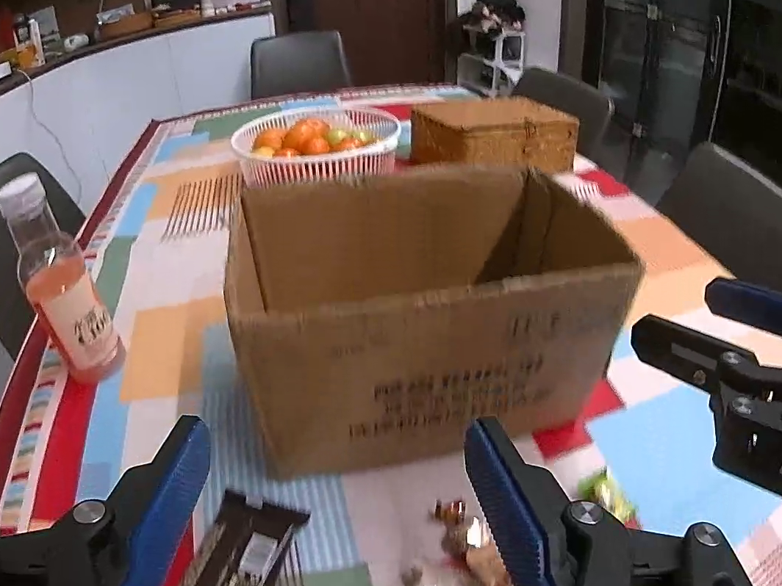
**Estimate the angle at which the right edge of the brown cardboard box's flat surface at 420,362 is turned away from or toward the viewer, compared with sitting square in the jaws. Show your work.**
Normal (right, down, forward): x=0.22, y=0.61, z=-0.76
Line between the fingertips: x=0.99, y=0.01, z=0.13
Result: Away by 7 degrees

